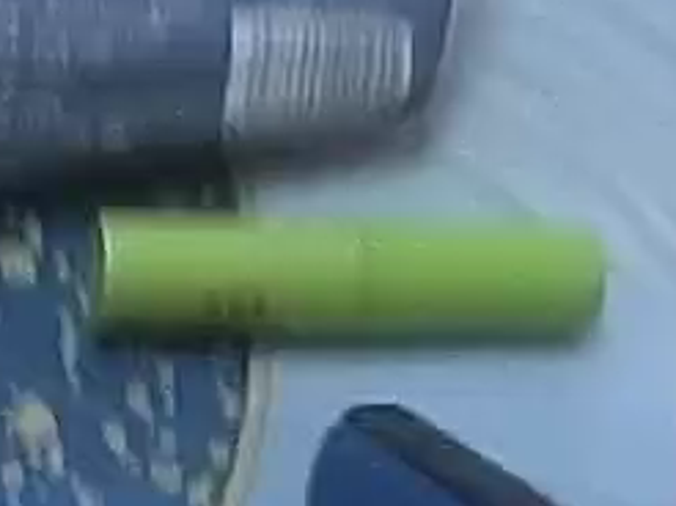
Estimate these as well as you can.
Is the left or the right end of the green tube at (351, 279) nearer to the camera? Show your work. Ends: right (605, 282); left (96, 274)
Axis, left to right (right, down, forward): (0.96, 0.03, 0.28)
Result: the left end
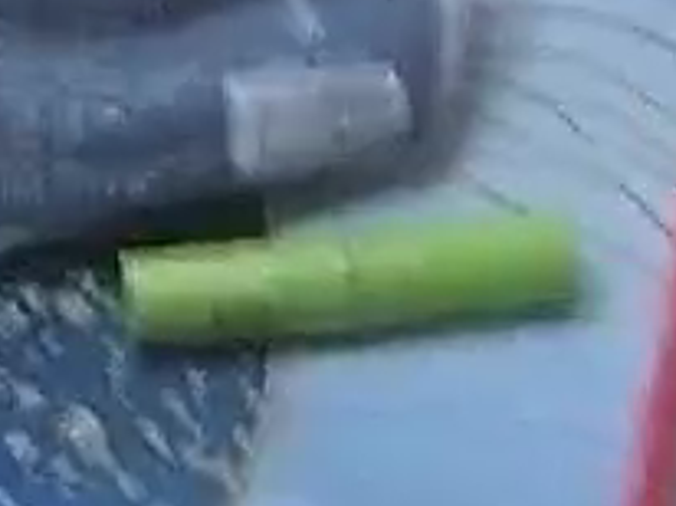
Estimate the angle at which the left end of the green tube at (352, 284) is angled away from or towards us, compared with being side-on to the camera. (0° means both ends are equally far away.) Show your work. Ends: left (121, 302); right (583, 262)
Axis, right to left (right, down, forward): (-1.00, 0.08, -0.06)
Result: 4° towards us
